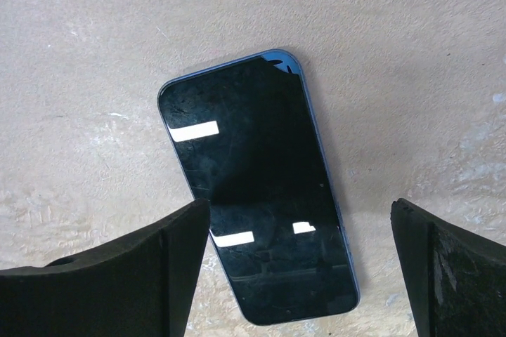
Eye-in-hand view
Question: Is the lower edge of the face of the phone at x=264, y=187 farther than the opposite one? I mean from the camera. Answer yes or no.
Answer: yes

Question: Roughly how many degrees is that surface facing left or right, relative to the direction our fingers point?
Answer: left by 4 degrees

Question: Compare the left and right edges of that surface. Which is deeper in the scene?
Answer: left

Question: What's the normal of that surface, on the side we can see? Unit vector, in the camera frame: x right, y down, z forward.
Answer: [-0.21, 0.31, -0.93]

